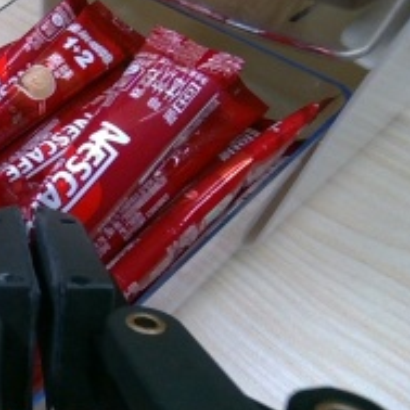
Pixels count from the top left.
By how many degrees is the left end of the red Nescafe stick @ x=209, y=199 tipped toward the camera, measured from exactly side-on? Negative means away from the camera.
30
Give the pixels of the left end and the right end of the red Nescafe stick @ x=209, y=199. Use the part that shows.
x=114, y=285 and x=322, y=96
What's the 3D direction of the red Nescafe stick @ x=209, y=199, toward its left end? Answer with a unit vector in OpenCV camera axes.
(-0.63, 0.63, -0.46)
